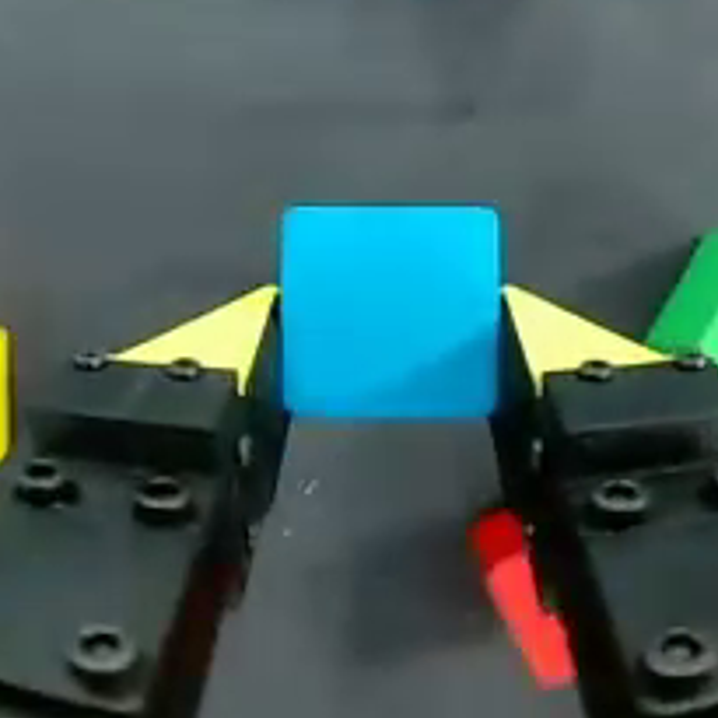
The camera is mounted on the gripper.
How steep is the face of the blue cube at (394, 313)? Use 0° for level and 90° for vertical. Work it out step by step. Normal (right, down, forward): [-0.02, 0.02, -1.00]
Up: [-0.03, 0.07, -1.00]
Result: 3°
